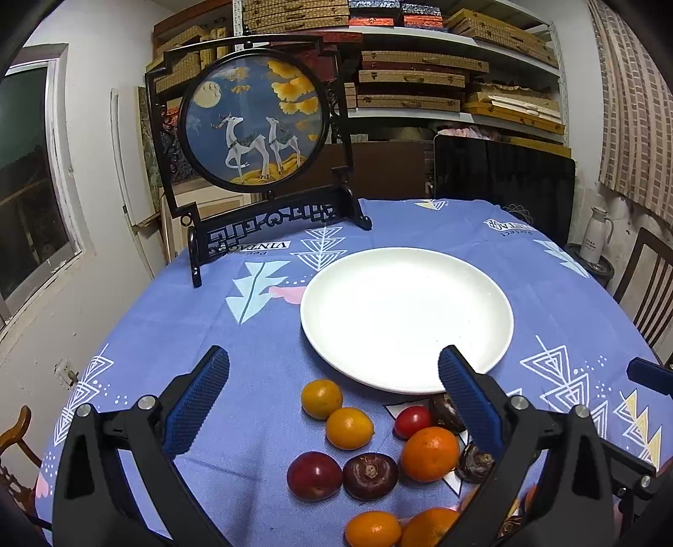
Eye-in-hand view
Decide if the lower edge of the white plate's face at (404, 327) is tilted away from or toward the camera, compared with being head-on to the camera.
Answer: toward
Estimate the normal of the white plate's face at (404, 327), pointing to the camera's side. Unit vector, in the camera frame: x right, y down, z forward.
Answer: [-0.07, -0.84, -0.54]
